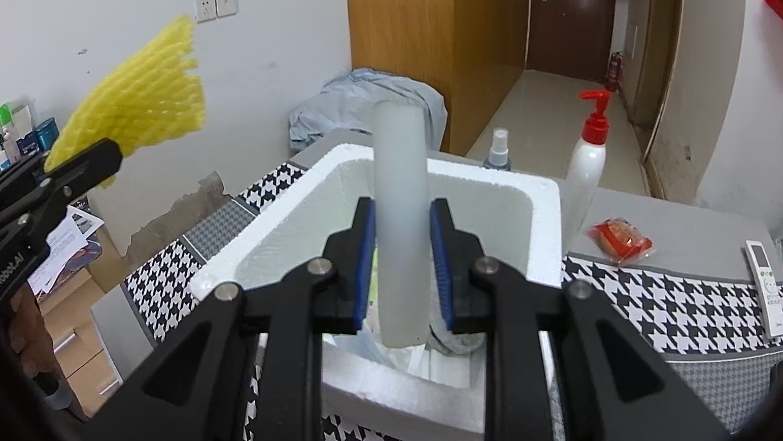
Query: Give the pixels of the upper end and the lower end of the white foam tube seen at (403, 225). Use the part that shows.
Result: (398, 100) and (408, 347)
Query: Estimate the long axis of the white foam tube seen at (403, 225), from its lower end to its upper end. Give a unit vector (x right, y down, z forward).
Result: (-0.03, -1.00, -0.03)
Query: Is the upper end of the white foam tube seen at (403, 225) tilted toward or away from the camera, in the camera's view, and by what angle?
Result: Toward by 3 degrees.
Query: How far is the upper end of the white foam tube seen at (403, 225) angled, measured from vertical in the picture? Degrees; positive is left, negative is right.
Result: 2
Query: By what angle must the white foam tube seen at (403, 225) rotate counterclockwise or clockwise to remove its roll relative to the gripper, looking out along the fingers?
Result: Turn it clockwise by 3 degrees.
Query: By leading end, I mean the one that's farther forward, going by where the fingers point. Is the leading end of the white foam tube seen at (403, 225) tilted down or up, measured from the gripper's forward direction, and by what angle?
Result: Up by 59 degrees.
